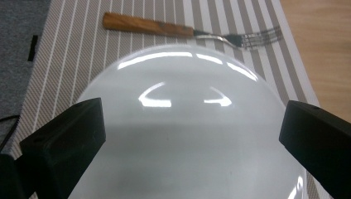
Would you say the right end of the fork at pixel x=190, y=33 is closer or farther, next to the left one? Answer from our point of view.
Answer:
Farther
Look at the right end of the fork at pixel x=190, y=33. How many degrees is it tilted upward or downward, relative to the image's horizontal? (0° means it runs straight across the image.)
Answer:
Down by 9 degrees
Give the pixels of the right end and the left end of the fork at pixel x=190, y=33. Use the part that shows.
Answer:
x=279, y=47 and x=102, y=20
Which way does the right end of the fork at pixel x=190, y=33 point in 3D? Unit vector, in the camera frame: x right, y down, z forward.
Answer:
x=0.97, y=0.05, z=0.25
